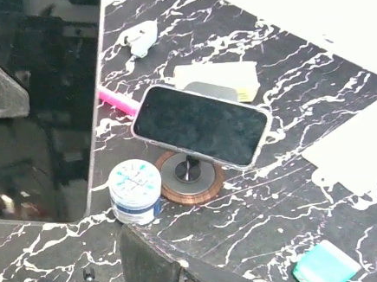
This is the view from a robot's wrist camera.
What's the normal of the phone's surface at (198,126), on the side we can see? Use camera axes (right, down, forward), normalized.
(-0.07, -0.28, -0.96)

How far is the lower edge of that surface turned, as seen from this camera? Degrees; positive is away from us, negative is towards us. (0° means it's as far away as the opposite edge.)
-18

